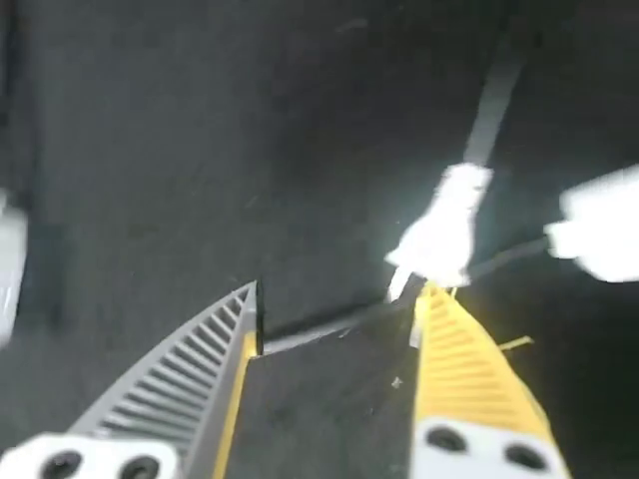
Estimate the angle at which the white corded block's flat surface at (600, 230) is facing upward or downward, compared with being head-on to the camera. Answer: 13° downward.
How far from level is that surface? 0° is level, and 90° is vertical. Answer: 1°.
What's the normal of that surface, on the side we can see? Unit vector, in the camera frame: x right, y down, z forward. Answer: x=-0.08, y=0.22, z=-0.97
